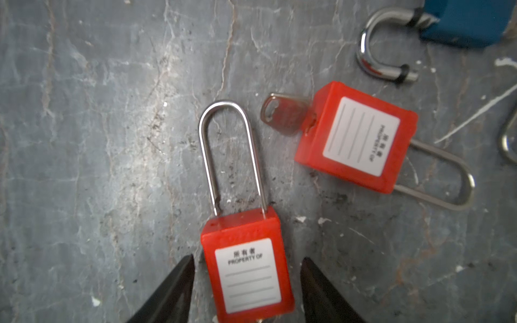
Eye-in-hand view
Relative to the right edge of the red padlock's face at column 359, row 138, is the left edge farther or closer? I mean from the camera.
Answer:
closer
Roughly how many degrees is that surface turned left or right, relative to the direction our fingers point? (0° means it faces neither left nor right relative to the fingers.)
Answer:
2° right
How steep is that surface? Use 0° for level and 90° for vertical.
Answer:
0°
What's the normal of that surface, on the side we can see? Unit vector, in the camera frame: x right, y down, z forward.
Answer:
(0.10, 0.08, -0.99)
